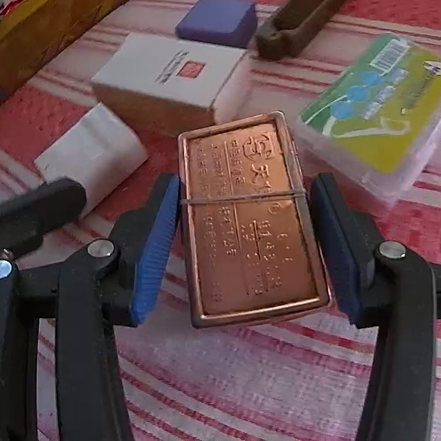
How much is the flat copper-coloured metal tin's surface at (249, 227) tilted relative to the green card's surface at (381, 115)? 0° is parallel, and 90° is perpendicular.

2 degrees.

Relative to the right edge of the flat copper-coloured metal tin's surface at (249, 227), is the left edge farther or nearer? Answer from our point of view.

Farther.

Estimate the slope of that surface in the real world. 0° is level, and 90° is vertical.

4 degrees.

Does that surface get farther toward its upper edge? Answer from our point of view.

Yes.

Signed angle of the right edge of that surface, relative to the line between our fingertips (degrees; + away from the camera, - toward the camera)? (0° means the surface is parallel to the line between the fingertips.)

-10

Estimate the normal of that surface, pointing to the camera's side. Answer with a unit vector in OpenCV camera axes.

(-0.23, -0.32, -0.92)

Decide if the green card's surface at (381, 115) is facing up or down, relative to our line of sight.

Up.

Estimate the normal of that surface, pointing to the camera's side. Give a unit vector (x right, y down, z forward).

(-0.22, -0.36, -0.91)

